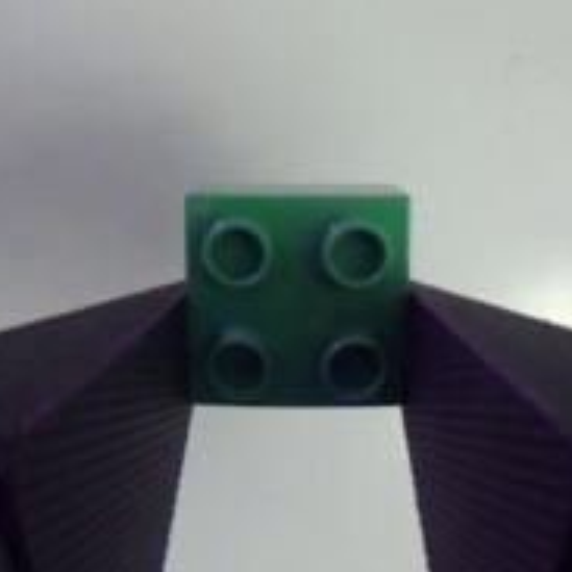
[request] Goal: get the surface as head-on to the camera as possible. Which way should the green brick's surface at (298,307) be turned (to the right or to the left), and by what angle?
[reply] Turn it right by 2°
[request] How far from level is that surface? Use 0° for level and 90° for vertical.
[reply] 7°
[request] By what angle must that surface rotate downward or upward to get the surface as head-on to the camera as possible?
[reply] Turn it up by 11°
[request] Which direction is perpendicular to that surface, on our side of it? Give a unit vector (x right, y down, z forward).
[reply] x=-0.05, y=0.16, z=-0.99
